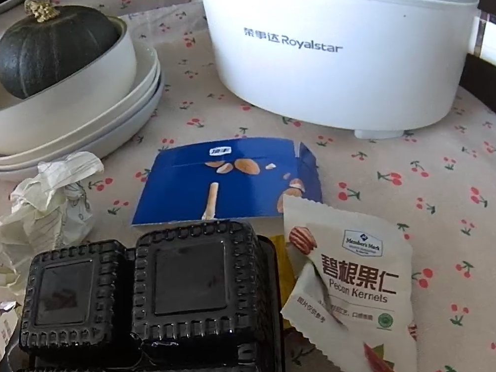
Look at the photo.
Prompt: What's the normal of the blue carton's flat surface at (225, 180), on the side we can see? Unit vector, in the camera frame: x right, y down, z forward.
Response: x=-0.13, y=-0.74, z=-0.66

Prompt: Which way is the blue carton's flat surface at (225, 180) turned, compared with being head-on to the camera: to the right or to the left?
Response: left

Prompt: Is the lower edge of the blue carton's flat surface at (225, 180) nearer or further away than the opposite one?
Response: nearer

